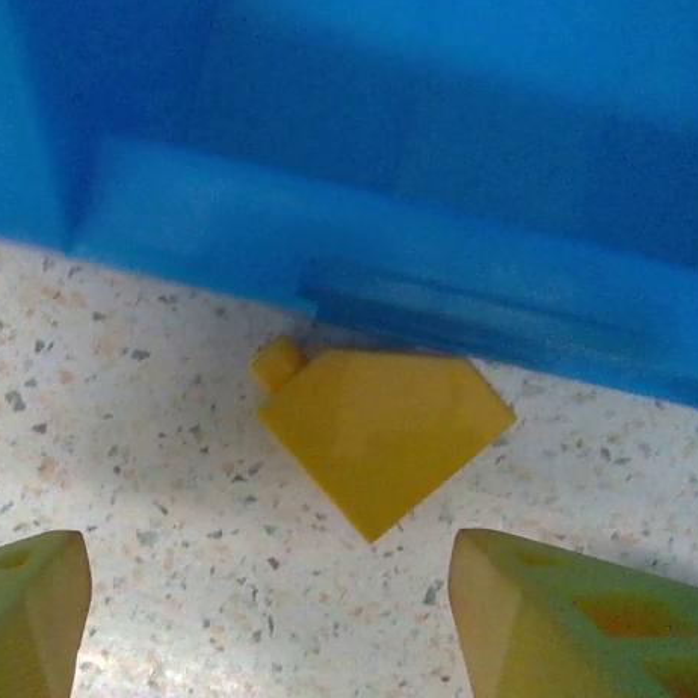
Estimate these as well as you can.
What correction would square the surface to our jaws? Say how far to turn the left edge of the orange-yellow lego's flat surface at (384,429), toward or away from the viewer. turn it 1° away from the viewer
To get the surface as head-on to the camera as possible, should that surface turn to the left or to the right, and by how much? turn it 12° left
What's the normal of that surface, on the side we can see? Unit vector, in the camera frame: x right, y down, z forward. [0.15, 0.05, -0.99]
